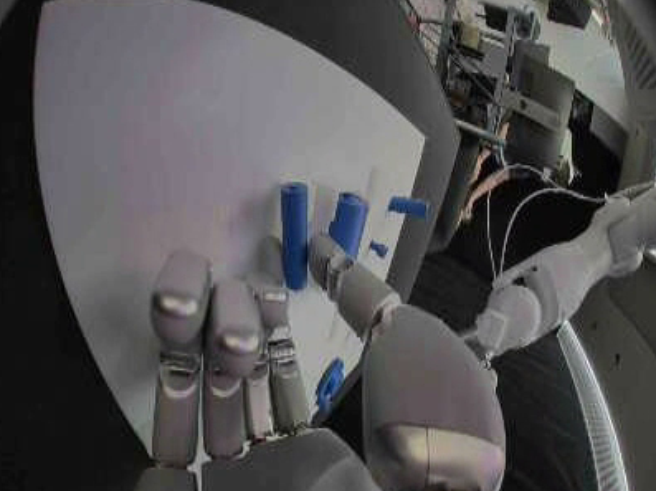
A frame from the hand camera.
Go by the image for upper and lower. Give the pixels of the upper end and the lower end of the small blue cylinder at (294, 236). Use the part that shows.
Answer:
(293, 182) and (295, 290)
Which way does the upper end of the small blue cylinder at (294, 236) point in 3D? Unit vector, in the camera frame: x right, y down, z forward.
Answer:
x=0.07, y=-0.85, z=-0.53
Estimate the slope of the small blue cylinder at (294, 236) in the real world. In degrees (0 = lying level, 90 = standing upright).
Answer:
1 degree
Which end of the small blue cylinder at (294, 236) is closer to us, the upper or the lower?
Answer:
Upper
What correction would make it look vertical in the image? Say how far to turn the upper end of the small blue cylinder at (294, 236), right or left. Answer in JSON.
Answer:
{"turn": "right", "degrees": 1}
